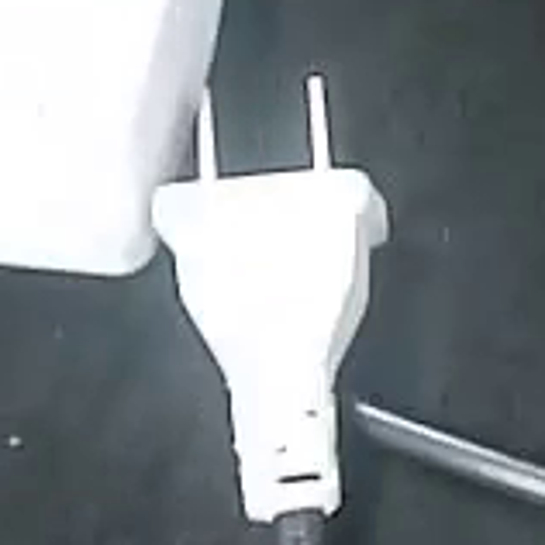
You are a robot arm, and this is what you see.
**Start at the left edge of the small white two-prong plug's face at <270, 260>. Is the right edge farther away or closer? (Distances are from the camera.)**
closer

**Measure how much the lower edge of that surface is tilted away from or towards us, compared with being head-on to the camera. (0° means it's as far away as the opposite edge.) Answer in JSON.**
{"direction": "towards", "degrees": 37}

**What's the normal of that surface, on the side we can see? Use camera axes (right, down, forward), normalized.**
[-0.20, -0.58, -0.79]

